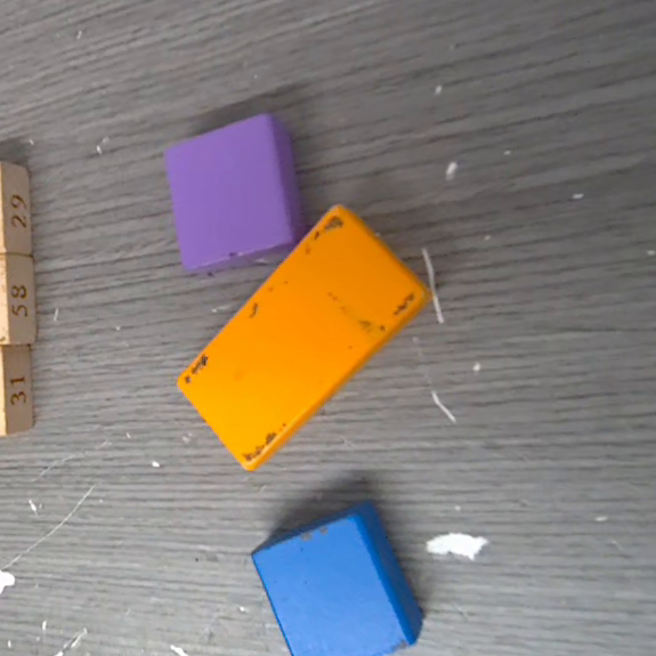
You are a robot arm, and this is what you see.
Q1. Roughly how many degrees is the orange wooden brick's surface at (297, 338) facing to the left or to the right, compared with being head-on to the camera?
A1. left by 16 deg

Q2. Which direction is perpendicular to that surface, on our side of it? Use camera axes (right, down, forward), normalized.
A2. [-0.23, 0.01, -0.97]

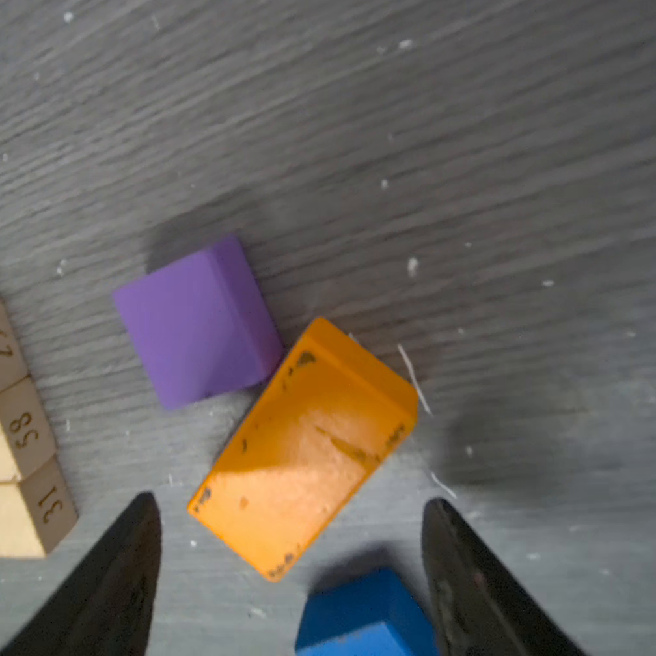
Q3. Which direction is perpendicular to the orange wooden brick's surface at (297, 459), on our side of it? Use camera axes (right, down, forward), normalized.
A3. [-0.19, 0.35, -0.92]

